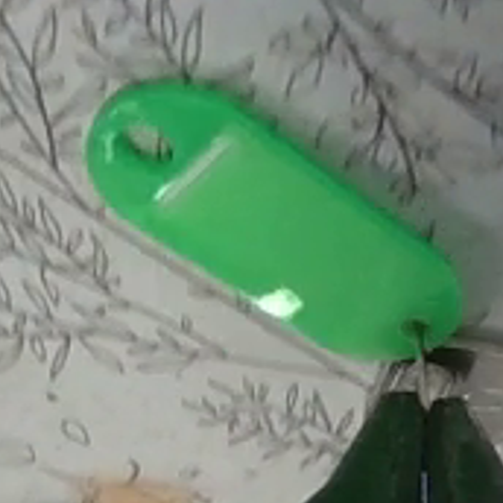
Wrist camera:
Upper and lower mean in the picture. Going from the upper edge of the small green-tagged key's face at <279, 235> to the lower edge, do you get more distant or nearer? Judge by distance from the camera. More distant
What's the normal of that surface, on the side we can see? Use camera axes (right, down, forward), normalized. [-0.13, 0.66, -0.74]
